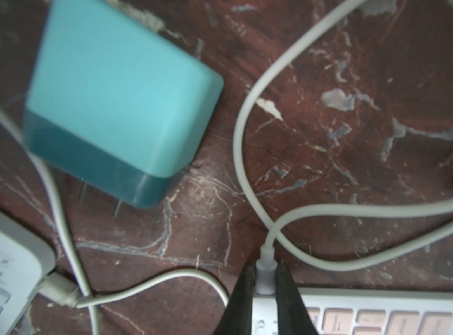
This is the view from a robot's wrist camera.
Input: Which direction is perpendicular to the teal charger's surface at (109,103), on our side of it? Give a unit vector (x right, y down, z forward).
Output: [-0.17, 0.28, -0.95]
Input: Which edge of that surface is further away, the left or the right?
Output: left
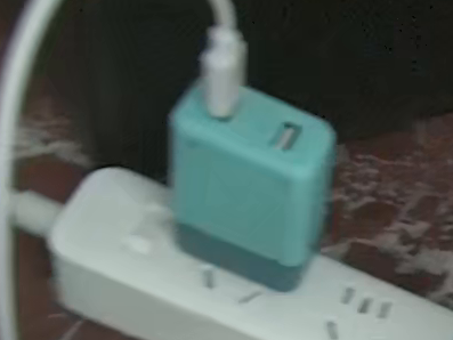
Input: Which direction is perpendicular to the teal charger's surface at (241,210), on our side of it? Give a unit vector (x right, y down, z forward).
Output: [-0.40, 0.56, -0.73]
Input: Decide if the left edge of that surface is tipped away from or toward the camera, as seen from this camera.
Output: away
